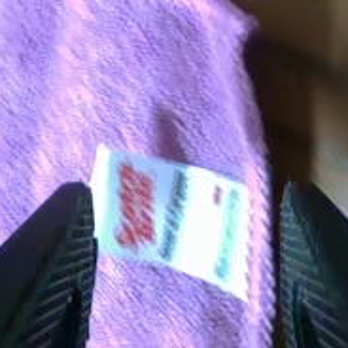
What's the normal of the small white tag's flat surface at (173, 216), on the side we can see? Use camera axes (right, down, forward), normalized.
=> [-0.58, 0.11, -0.81]
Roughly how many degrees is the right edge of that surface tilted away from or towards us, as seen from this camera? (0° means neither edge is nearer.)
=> 36° towards.
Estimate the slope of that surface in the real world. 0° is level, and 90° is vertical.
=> 4°.
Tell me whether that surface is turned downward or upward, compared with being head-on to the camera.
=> Down.
